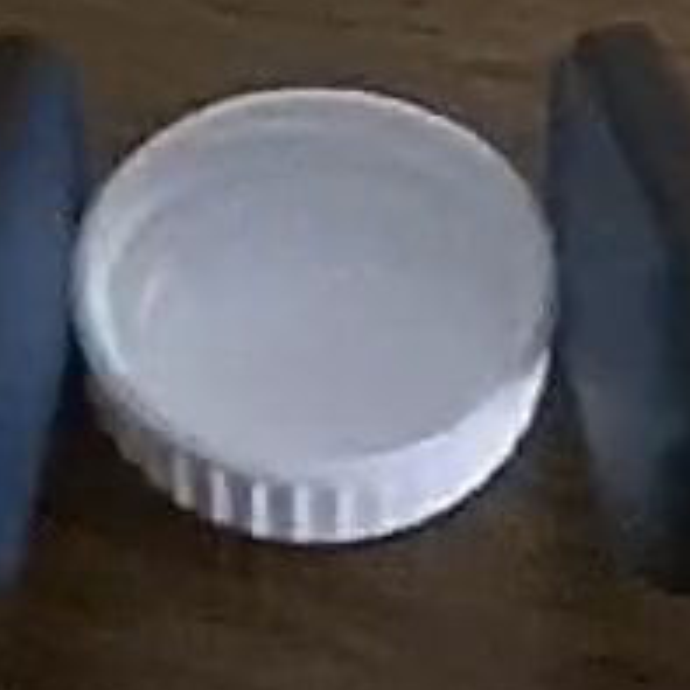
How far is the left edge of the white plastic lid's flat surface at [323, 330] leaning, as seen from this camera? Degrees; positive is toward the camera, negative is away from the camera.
2
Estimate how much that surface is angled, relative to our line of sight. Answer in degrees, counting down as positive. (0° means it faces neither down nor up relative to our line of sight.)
10
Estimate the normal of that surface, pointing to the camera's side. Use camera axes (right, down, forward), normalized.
[0.04, 0.18, -0.98]
